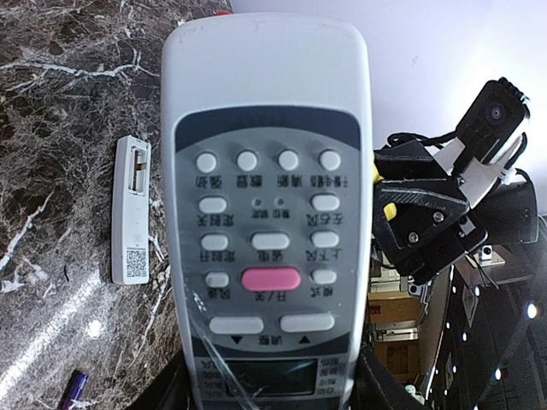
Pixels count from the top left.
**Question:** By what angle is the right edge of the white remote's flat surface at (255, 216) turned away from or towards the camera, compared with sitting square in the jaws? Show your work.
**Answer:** Normal (right, down, forward): [0.04, 0.11, -0.99]
Line between the fingertips: [1.00, -0.02, 0.01]
Result: away by 2°

